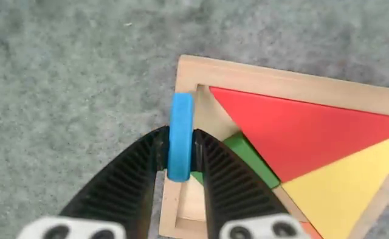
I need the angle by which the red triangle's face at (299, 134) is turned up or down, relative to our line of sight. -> down by 37°
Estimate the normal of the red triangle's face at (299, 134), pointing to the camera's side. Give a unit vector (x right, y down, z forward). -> x=-0.08, y=0.55, z=-0.83
